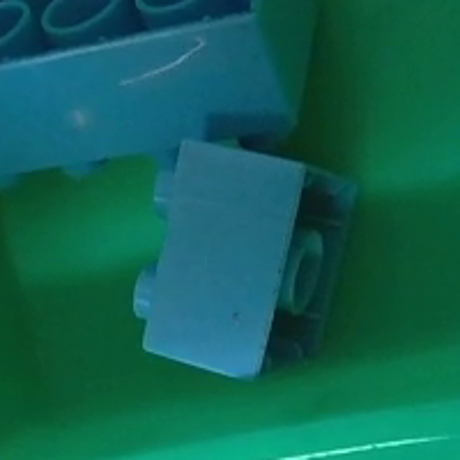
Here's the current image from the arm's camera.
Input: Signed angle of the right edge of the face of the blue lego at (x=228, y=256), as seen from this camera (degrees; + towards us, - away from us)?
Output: 21
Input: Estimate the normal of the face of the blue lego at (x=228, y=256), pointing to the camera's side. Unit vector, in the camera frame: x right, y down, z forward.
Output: (-0.35, -0.02, -0.94)
